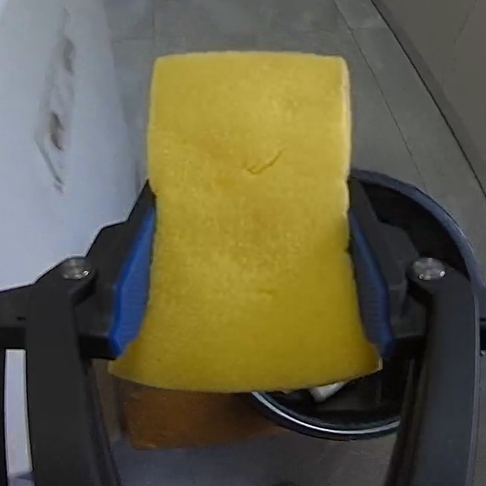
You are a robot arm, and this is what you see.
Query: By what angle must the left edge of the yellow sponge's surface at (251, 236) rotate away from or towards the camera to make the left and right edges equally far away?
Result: 0°
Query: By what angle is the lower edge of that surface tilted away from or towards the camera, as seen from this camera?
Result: towards by 6°
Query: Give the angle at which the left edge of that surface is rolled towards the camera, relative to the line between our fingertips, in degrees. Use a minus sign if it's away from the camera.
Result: -1
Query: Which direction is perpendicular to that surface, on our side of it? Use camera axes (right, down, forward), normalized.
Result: x=-0.02, y=-0.09, z=-1.00
